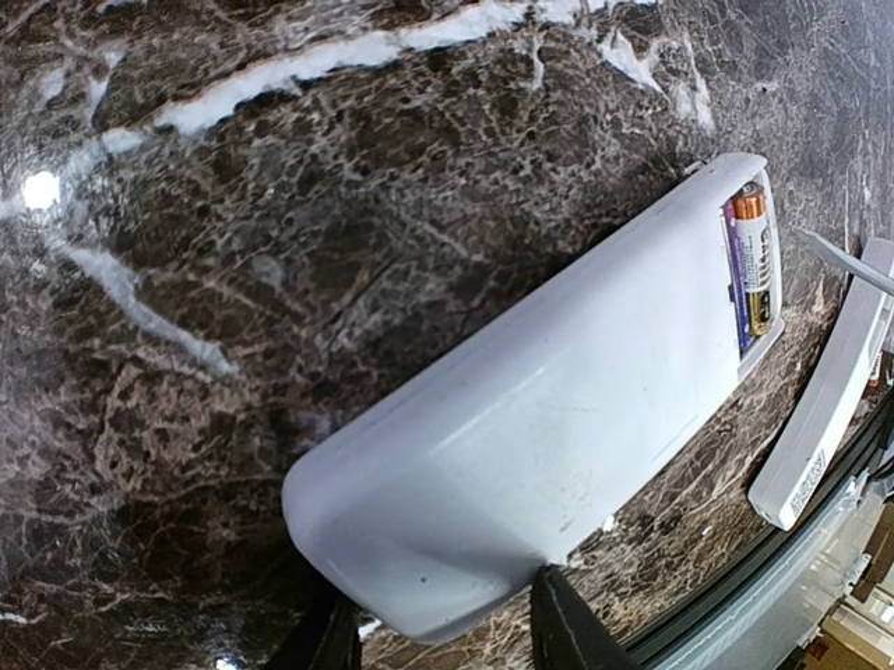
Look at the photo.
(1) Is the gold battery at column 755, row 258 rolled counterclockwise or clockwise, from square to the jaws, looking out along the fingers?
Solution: Counterclockwise
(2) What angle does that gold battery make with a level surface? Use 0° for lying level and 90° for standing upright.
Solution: 1°
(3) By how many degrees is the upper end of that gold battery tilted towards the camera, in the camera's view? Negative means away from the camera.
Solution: 24
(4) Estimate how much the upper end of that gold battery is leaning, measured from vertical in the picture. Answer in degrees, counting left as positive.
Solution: 5
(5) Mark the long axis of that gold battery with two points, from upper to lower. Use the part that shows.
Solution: column 745, row 182 and column 760, row 335
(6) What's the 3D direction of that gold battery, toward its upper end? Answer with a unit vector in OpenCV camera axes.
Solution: [-0.34, -0.85, -0.40]
